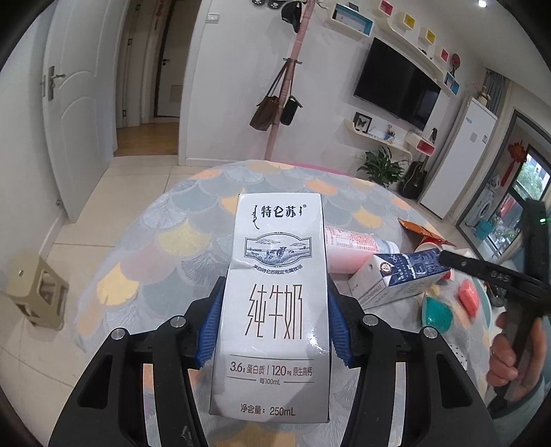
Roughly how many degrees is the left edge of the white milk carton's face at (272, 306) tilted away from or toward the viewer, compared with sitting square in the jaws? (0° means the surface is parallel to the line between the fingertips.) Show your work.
Normal (right, down, forward): (-0.08, -0.56, -0.83)
Line between the fingertips: (1.00, 0.01, 0.01)
Result: 5° away.

